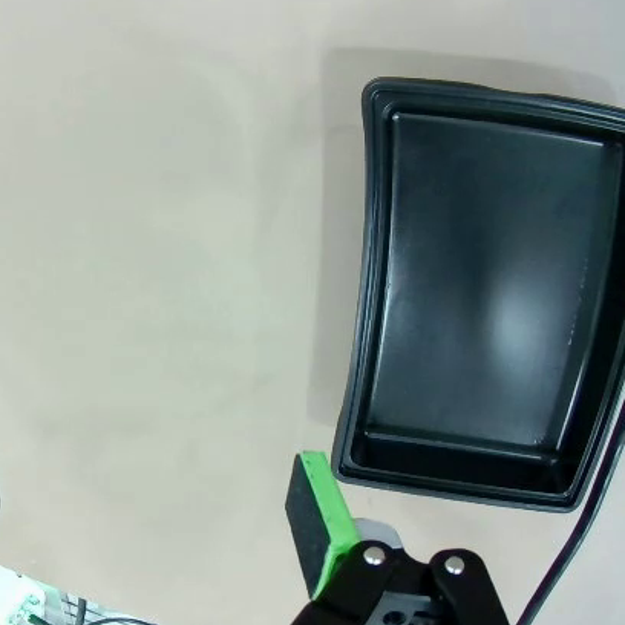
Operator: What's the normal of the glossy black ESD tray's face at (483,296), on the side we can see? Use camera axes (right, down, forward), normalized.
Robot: x=-0.15, y=0.35, z=-0.92
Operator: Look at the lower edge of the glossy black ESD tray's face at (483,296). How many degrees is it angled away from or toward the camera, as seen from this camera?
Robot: 19 deg away from the camera
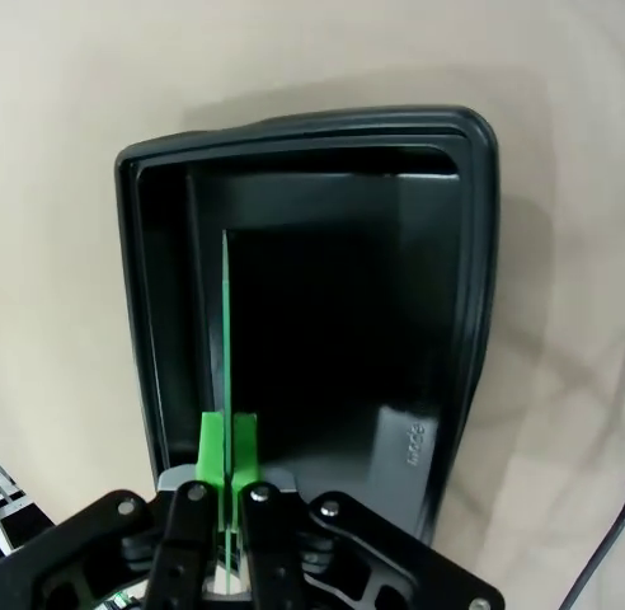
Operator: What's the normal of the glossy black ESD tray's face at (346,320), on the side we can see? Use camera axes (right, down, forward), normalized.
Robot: x=-0.51, y=0.26, z=-0.82
